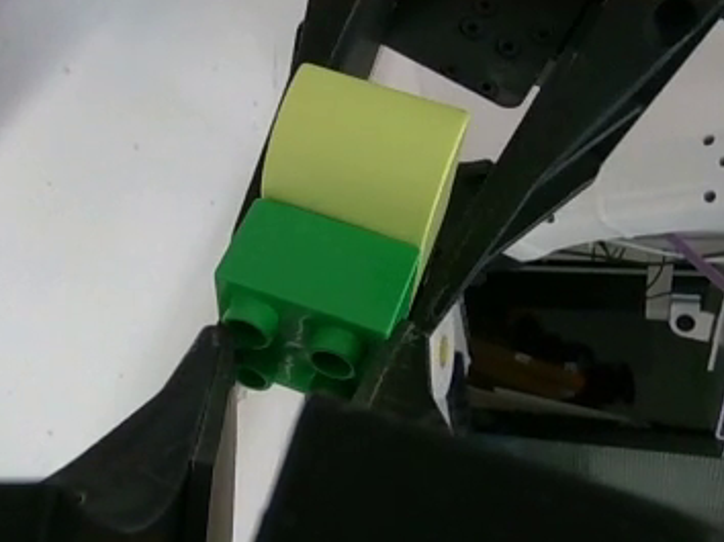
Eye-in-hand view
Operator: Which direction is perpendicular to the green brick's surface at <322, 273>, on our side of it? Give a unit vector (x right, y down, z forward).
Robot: x=0.07, y=-0.54, z=-0.84
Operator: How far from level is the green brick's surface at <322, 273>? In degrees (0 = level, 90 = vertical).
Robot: 71 degrees.
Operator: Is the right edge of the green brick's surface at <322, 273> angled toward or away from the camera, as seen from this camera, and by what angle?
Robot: Away by 2 degrees.
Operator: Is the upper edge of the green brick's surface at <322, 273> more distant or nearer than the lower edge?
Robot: More distant.
